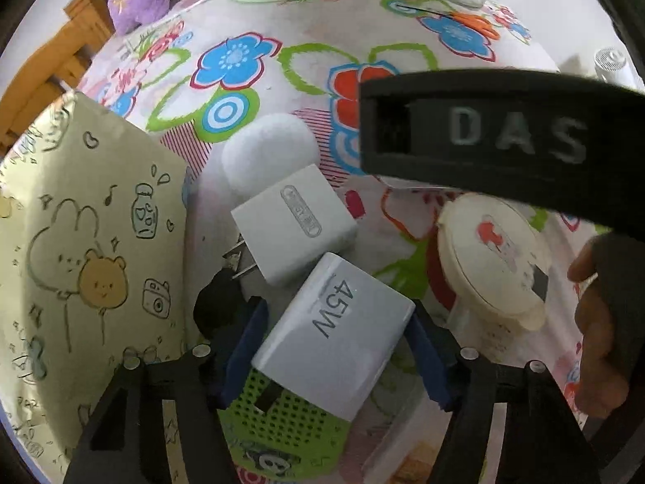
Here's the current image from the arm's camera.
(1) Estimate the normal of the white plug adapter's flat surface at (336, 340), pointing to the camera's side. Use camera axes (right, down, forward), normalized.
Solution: x=0.11, y=-0.42, z=-0.90
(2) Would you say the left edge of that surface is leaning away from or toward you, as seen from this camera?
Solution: toward
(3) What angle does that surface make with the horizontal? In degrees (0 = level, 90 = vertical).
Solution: 16°
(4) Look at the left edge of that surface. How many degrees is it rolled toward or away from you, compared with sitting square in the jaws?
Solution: 7° toward
